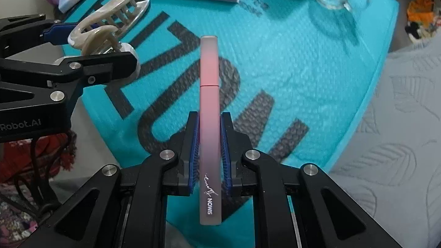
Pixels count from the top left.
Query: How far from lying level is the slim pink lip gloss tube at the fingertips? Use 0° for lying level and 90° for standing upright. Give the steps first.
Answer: Ends: lower (211, 225); upper (209, 36)
Axis, upper to lower (right, down, forward): [0.03, 0.99, -0.13]
Up: [-0.11, -0.12, -0.99]
Result: 0 degrees
